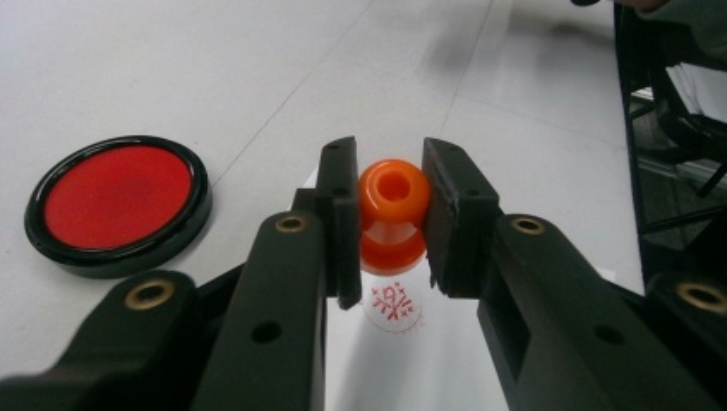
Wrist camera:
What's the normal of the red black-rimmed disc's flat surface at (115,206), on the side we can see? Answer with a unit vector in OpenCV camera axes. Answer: (0.10, -0.60, -0.79)
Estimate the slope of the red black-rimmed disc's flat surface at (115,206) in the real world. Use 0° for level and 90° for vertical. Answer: 0 degrees
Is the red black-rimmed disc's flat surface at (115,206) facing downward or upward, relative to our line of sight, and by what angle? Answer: upward by 40 degrees
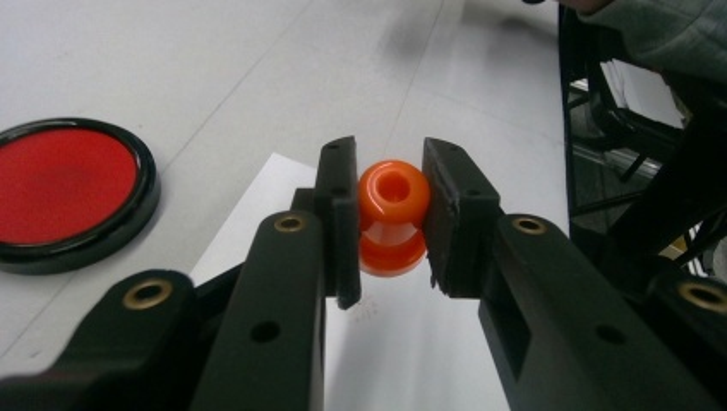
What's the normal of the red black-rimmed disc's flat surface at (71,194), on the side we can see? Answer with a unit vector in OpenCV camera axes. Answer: (0.20, -0.55, -0.81)
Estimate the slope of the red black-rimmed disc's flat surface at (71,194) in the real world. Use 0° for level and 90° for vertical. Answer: 0 degrees
